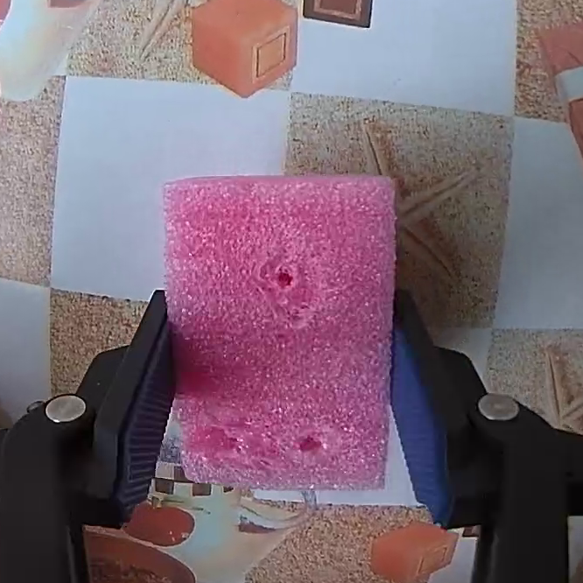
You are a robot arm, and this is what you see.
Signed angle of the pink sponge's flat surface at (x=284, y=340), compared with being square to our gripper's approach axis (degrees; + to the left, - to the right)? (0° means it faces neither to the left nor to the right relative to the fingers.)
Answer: 2
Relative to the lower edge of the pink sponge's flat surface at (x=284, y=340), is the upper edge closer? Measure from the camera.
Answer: Yes.
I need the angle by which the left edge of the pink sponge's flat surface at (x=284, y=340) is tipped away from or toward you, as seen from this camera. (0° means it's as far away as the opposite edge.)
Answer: 1 degree away from me.
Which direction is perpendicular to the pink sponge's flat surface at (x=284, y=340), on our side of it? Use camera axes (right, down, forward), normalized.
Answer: (0.00, 0.24, -0.97)
